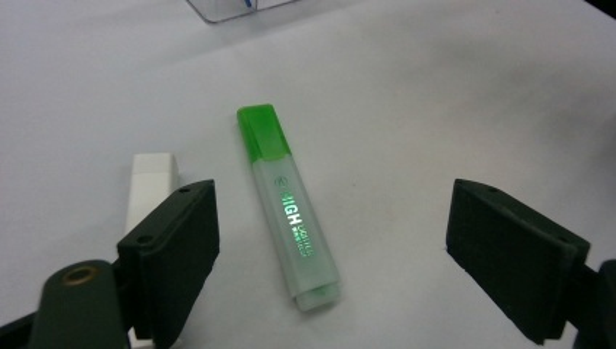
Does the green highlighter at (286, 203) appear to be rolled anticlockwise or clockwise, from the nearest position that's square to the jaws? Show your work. Ends: upper (253, 104); lower (320, 306)
Axis, lower to upper (right, down, forward): [-0.32, -0.84, 0.43]
Fingers: [0.00, -0.30, 0.95]
Result: anticlockwise
